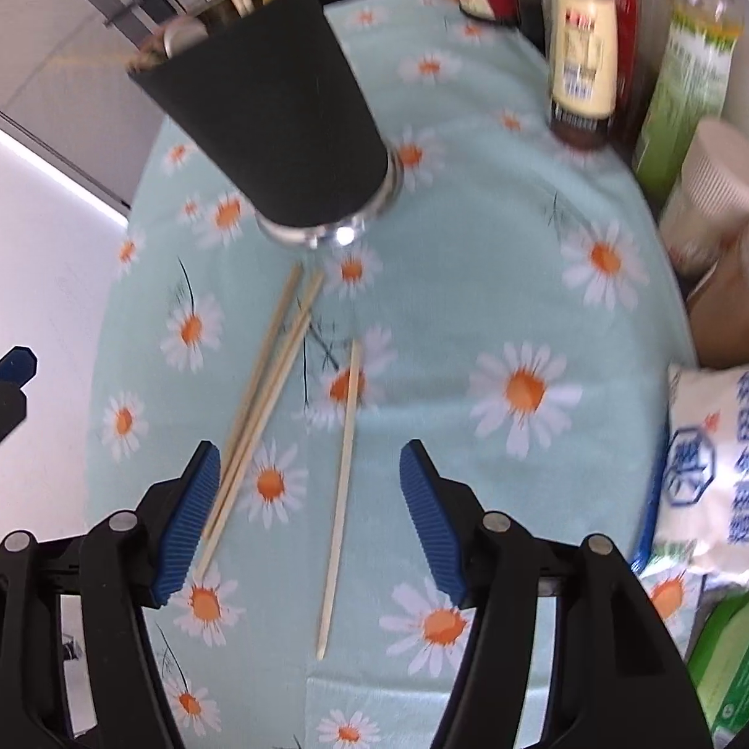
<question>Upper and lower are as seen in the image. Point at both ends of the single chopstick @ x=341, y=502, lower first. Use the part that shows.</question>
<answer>x=319, y=660 and x=357, y=340</answer>
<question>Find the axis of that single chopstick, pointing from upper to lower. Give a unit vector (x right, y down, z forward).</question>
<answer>[-0.07, 0.97, -0.22]</answer>
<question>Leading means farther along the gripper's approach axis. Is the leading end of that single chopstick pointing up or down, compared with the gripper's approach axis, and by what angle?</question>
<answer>Up by 60°</answer>
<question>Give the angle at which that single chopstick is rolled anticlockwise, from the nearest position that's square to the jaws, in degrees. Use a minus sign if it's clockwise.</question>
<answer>-7</answer>
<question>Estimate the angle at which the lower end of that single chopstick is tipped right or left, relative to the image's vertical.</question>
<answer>Left by 7°</answer>
